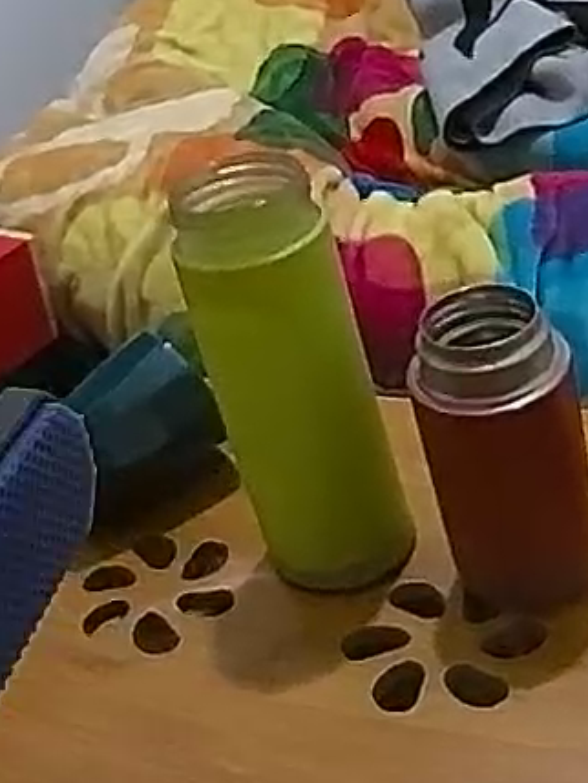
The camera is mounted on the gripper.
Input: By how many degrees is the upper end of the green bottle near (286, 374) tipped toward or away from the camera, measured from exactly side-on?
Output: Toward by 31°.
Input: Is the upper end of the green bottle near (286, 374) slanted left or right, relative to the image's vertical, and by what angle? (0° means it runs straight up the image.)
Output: Left by 16°.
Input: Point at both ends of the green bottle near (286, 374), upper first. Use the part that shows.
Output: (227, 156) and (354, 588)
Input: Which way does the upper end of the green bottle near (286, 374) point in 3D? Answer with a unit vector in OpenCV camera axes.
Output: x=-0.24, y=-0.83, z=-0.51
